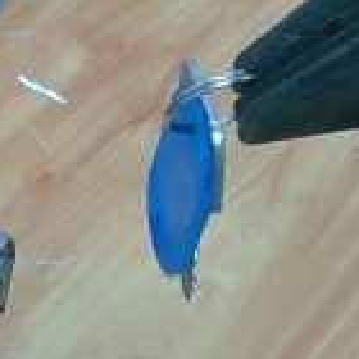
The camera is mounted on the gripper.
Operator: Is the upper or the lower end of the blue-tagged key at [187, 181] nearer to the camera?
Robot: Upper
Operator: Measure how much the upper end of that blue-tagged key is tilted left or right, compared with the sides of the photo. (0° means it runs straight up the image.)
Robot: 8 degrees right
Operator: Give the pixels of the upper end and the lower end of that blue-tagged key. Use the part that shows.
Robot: [203, 64] and [171, 296]
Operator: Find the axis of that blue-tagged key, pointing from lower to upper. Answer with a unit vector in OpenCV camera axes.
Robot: x=0.13, y=-0.97, z=-0.21
